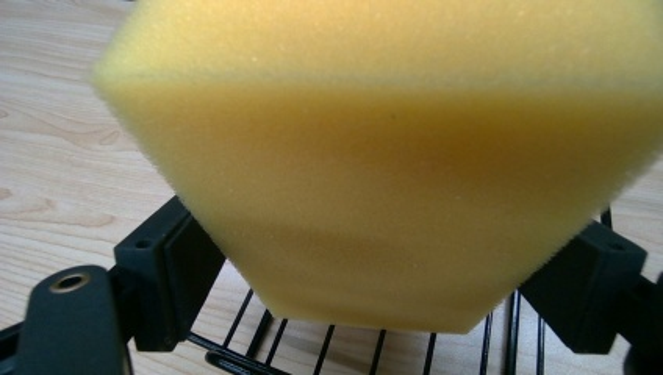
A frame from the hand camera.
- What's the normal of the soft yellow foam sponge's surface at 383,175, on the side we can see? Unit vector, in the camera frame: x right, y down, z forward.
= x=-0.11, y=0.80, z=-0.59
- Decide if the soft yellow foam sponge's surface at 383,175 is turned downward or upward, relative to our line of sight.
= downward
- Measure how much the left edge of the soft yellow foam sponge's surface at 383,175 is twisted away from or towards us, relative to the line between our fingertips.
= away from us by 7°
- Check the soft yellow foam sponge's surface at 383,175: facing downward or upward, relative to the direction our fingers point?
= downward
